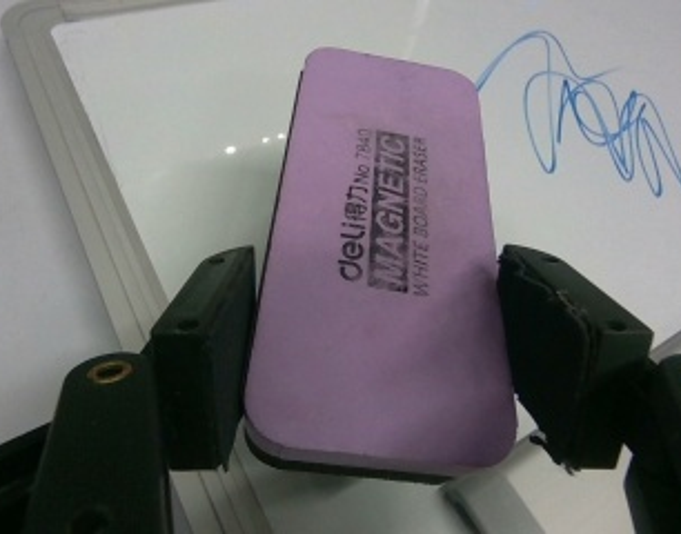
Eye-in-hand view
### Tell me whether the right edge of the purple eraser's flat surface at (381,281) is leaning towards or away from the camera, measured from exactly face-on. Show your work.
Normal (right, down, forward): x=0.17, y=-0.47, z=-0.87
Result: Away.

